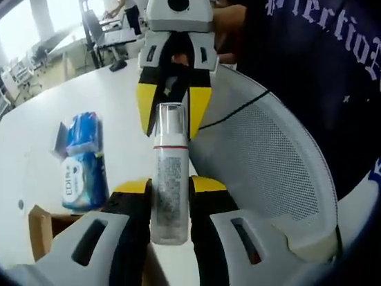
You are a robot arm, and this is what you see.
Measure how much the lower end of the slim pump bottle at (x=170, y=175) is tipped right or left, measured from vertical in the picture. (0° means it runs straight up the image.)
0°

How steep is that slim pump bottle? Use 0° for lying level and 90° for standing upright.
17°

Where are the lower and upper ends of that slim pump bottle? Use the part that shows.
(x=169, y=245) and (x=170, y=102)

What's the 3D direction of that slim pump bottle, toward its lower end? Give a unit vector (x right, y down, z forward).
[0.05, 0.96, -0.27]

